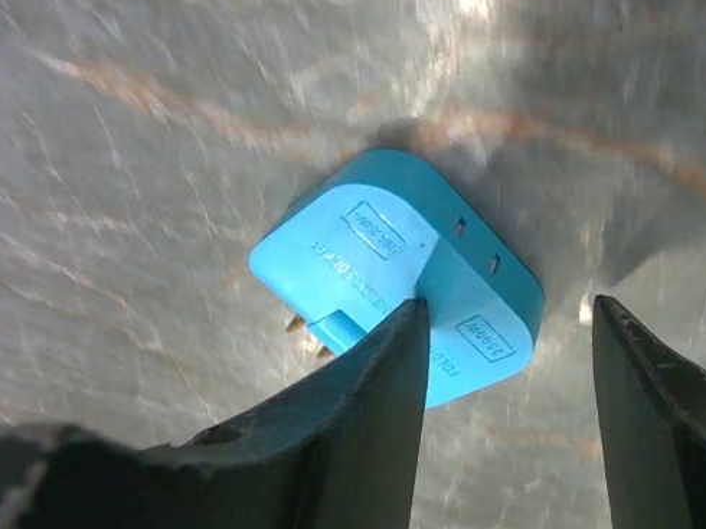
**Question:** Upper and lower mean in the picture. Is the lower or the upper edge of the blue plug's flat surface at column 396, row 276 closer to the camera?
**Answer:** The upper edge.

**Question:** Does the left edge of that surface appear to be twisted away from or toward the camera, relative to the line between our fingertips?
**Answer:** Away from the camera.

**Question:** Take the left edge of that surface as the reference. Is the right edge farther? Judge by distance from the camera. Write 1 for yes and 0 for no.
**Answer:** 0

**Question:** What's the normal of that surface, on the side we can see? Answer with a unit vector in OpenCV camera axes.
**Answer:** (-0.37, 0.55, -0.75)

